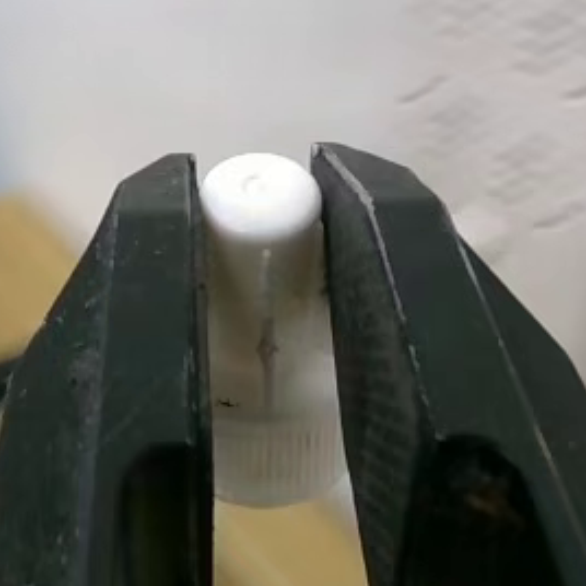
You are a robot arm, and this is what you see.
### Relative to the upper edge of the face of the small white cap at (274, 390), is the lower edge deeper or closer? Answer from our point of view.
Deeper.

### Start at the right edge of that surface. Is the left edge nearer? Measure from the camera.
Yes.

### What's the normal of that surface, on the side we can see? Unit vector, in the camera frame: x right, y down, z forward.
(0.17, 0.55, -0.82)

